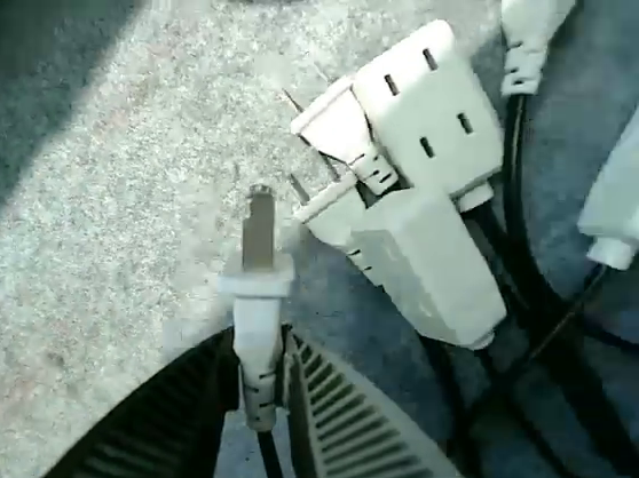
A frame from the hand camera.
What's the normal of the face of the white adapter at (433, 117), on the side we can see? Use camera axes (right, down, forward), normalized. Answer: x=0.18, y=0.09, z=-0.98
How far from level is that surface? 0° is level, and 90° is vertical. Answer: 16 degrees
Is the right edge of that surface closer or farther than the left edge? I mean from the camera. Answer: Farther
